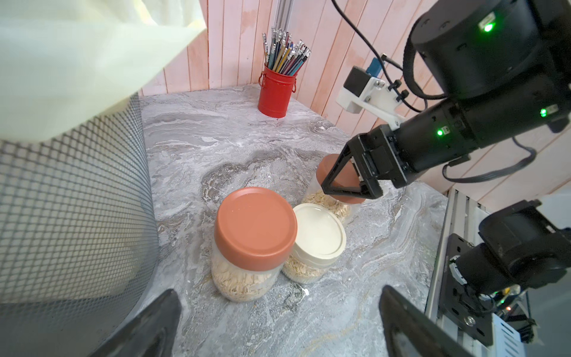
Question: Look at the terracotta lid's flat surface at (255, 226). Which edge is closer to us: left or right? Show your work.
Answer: Normal (right, down, forward): (0.27, -0.70, -0.66)
Result: The left edge

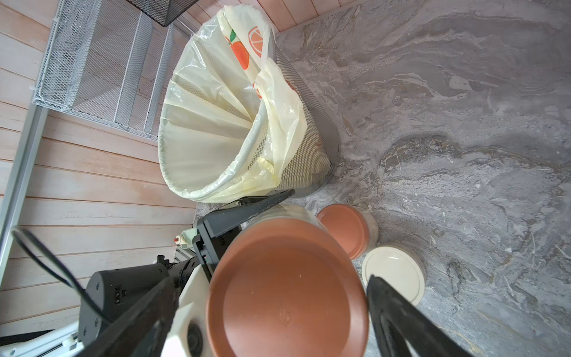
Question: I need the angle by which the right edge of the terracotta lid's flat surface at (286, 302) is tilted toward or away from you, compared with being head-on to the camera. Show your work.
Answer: Normal (right, down, forward): (0.00, -0.03, -1.00)
Result: 0°

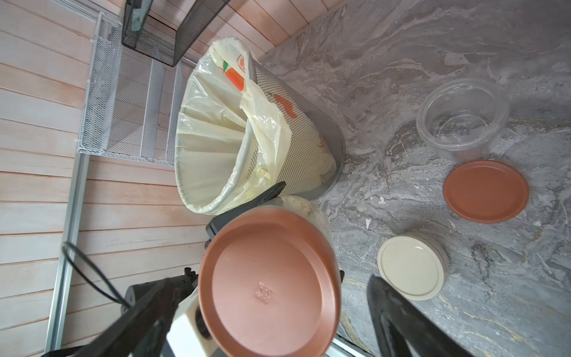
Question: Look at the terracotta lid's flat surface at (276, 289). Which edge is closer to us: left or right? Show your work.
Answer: Normal (right, down, forward): (-0.17, 0.05, -0.98)
Result: The right edge

